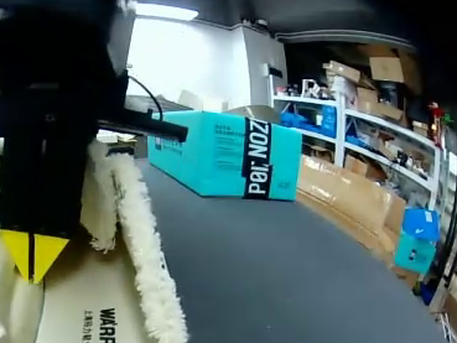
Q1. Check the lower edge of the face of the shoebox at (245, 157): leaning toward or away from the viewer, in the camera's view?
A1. Away from the viewer.

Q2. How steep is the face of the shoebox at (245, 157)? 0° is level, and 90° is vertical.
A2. 89 degrees.

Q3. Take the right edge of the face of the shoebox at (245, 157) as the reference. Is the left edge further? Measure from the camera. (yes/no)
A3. No.

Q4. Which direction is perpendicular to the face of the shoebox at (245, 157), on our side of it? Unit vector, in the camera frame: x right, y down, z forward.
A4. [0.50, 0.21, -0.84]

